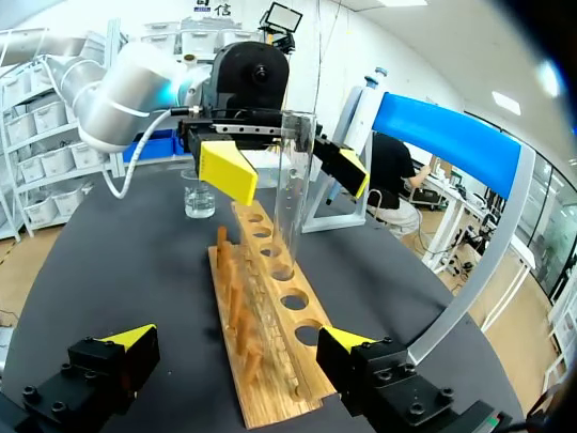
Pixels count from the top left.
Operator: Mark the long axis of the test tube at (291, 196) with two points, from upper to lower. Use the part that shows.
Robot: (298, 112) and (280, 280)
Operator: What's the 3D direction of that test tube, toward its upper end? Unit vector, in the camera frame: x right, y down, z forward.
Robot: x=0.11, y=-0.87, z=-0.49
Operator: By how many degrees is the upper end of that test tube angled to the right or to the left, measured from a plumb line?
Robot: Left by 2 deg
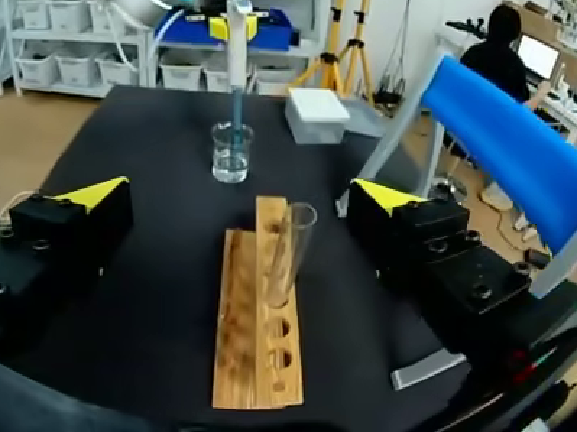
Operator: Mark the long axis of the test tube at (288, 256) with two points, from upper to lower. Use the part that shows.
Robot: (304, 203) and (271, 307)
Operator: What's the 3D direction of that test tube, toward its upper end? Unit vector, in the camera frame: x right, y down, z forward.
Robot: x=0.17, y=-0.72, z=-0.68
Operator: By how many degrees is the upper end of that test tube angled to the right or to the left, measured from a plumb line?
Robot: Left by 2 deg
